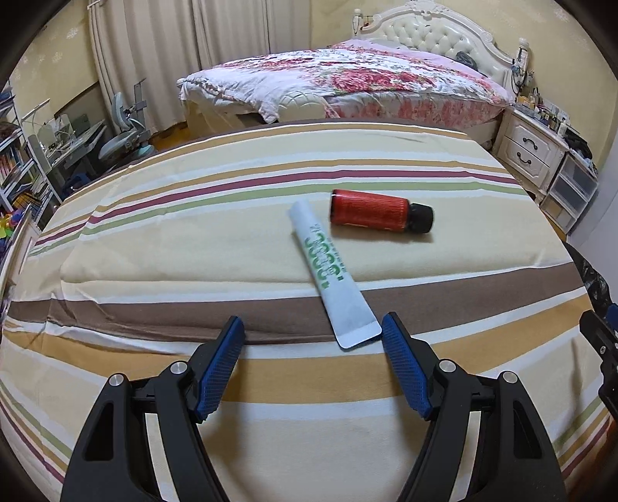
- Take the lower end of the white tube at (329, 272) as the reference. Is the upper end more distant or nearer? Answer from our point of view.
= More distant
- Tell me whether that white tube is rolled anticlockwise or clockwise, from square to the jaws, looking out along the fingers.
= Anticlockwise
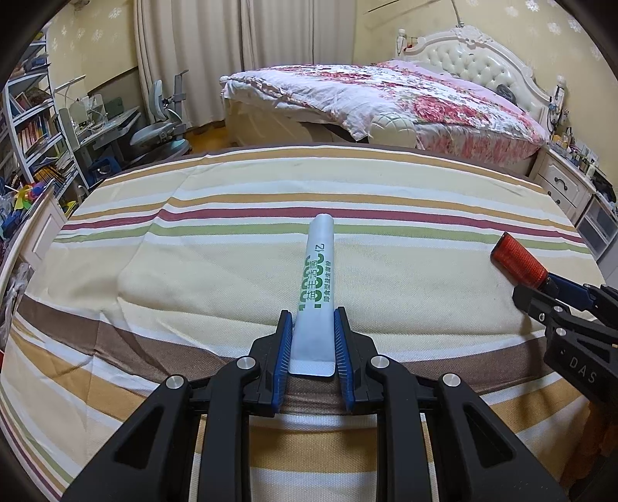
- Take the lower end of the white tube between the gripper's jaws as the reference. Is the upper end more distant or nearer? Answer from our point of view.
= More distant
